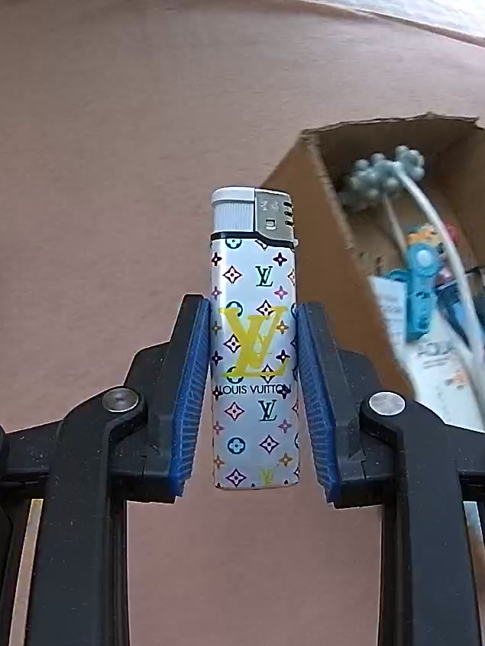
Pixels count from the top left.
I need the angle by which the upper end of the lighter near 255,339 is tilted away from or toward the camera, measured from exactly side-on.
away from the camera by 5°
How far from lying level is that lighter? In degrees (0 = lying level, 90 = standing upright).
9°
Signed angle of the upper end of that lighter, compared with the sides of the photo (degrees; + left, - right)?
1
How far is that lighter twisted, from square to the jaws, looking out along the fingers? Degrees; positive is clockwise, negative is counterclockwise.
-1
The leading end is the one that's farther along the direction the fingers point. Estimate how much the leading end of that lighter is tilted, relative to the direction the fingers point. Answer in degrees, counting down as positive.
-52
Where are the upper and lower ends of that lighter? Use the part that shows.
253,187 and 257,490
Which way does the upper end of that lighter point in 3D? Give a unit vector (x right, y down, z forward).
(-0.01, -0.99, 0.11)
